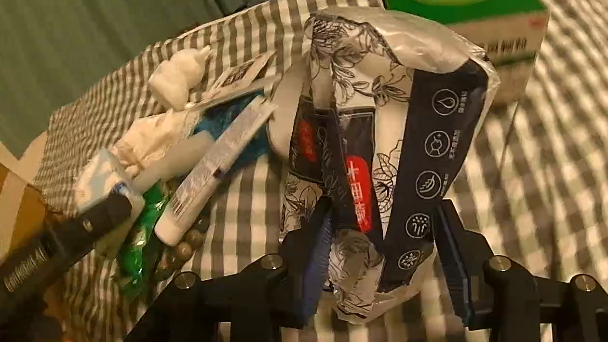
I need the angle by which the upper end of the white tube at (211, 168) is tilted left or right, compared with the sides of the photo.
36 degrees right
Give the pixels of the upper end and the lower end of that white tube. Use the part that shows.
(267, 98) and (162, 241)
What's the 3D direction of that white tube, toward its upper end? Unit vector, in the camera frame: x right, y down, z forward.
(0.60, -0.79, 0.11)
